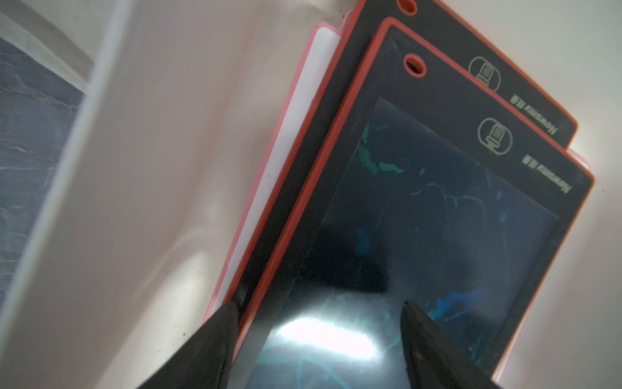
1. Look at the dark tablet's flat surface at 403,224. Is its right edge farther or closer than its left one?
Farther.
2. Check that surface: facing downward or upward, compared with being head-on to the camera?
Down.
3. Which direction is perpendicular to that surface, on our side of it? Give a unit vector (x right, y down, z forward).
x=0.18, y=0.14, z=-0.97
